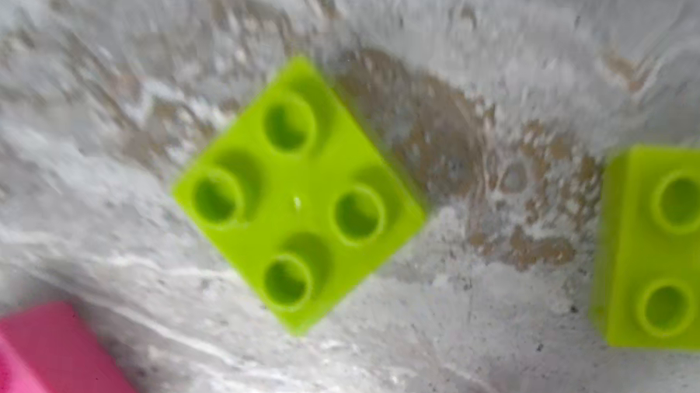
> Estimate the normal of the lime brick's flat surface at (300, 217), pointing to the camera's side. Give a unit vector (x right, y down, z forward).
(-0.27, 0.02, -0.96)
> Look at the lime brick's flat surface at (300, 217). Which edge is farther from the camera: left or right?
the left edge
